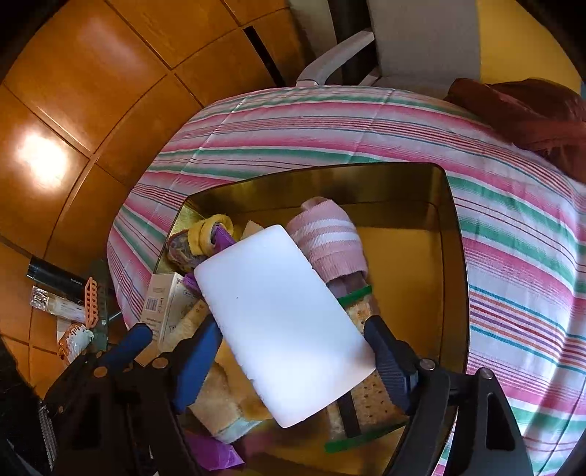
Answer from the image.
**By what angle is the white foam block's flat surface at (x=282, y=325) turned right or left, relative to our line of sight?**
3° left

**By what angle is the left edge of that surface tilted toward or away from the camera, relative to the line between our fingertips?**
1° away

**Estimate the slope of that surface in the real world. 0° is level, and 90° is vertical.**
22°

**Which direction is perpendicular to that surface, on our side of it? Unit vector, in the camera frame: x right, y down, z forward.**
(-0.01, -0.50, -0.87)

